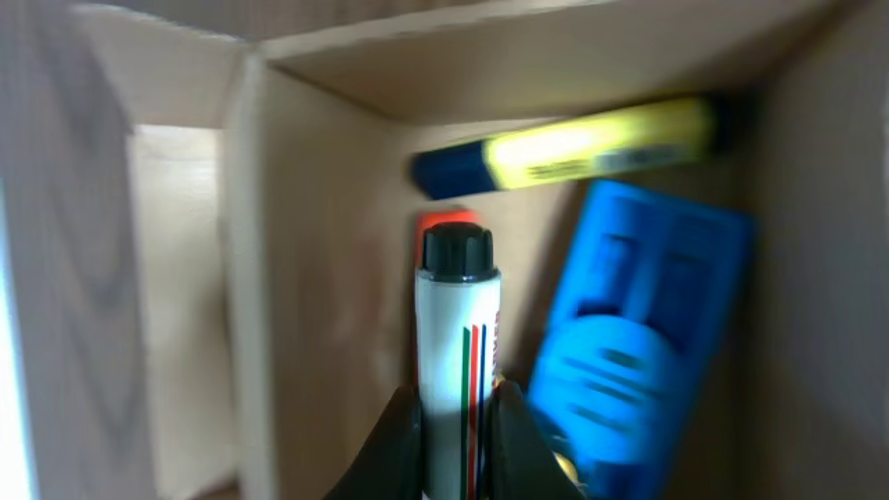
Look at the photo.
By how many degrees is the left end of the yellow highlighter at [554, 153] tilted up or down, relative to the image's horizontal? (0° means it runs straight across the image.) down by 11 degrees
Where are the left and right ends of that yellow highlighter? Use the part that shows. [413, 179] and [720, 122]
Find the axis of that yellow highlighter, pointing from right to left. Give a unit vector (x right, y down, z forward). [-0.92, 0.11, 0.38]
